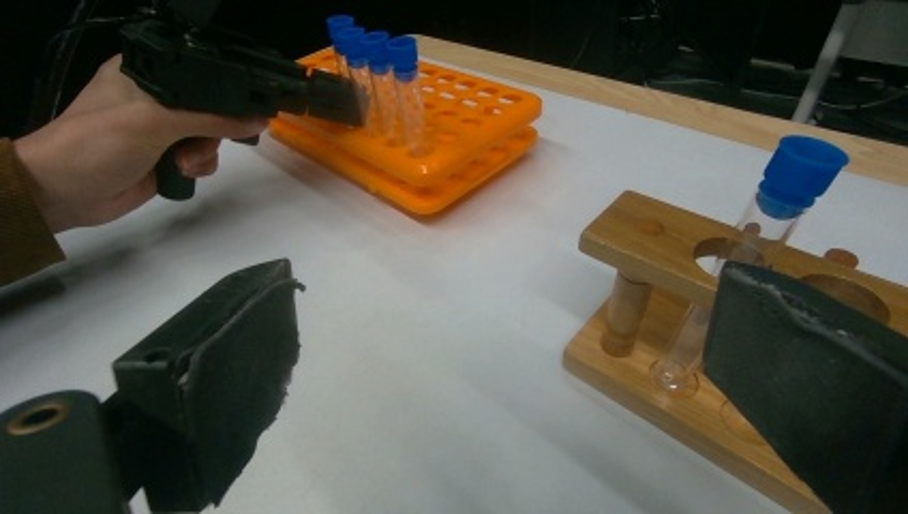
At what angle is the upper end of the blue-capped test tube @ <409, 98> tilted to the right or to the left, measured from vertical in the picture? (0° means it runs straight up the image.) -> left by 8 degrees
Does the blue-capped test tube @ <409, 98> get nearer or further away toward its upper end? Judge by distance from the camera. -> nearer
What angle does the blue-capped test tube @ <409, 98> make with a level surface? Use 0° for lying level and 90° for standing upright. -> 85 degrees
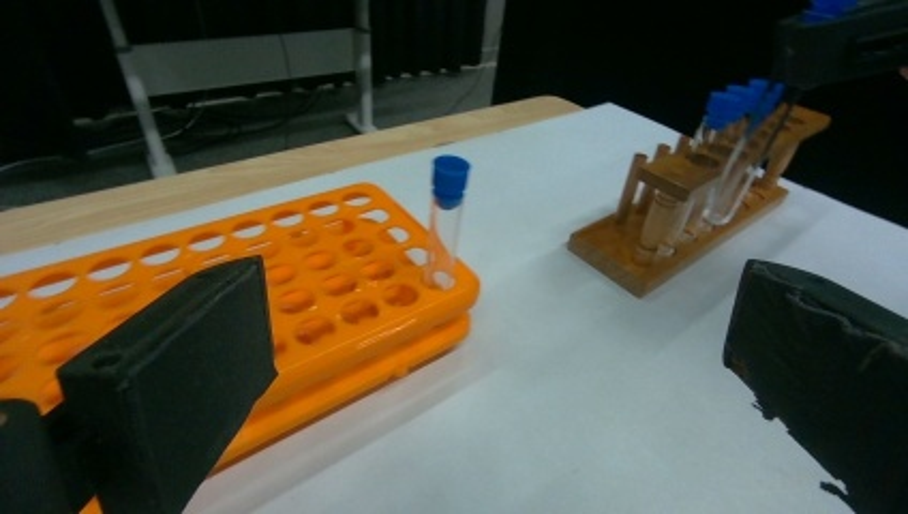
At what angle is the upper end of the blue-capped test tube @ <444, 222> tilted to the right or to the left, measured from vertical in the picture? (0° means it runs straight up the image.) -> right by 7 degrees
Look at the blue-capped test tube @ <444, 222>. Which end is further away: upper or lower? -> lower
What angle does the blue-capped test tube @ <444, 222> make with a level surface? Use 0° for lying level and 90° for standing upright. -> 87 degrees
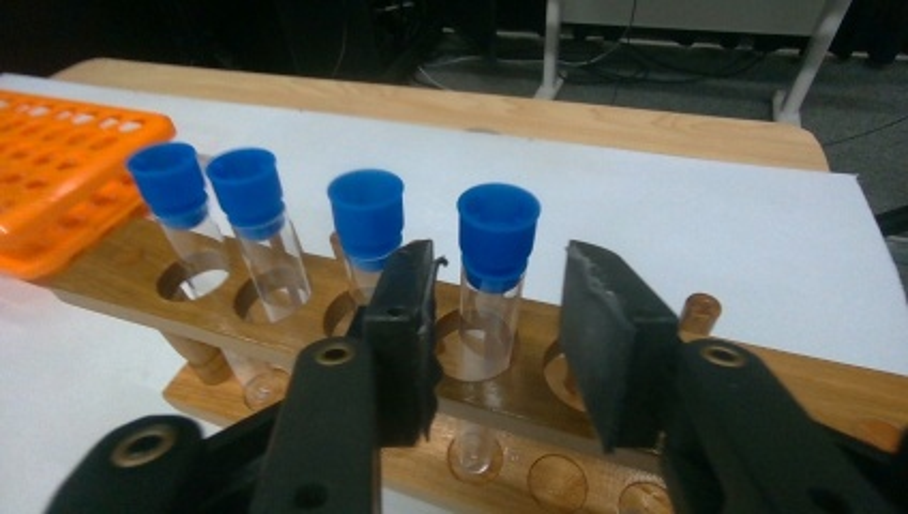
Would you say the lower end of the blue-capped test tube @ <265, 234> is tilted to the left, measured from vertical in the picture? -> no
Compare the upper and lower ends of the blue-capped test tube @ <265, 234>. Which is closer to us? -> upper
